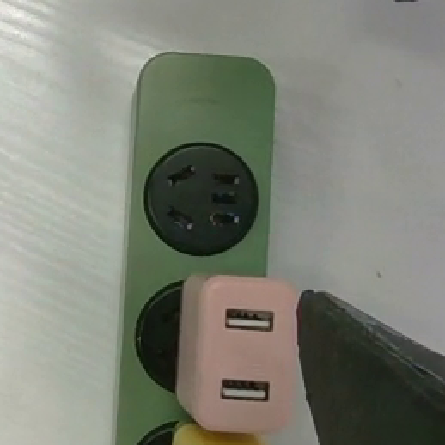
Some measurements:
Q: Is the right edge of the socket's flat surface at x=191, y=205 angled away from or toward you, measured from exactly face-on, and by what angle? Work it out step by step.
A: Normal (right, down, forward): [0.17, -0.09, -0.98]
Result: 8 degrees away
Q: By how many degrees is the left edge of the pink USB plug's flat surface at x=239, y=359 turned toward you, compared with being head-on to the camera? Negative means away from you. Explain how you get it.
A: Normal (right, down, forward): [0.19, -0.07, -0.98]
Result: 12
